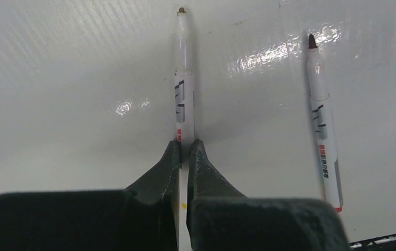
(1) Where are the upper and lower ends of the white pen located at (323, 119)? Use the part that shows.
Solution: (310, 34) and (335, 211)
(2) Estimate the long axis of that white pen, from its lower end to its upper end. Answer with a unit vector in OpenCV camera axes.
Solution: (-0.34, -0.80, -0.49)
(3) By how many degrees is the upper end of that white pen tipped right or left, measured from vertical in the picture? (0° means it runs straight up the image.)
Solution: left by 8°
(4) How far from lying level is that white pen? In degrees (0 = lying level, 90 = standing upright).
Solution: 3°
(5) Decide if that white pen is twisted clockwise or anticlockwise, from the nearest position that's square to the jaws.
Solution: anticlockwise
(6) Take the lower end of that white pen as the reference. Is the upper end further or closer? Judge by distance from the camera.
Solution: closer
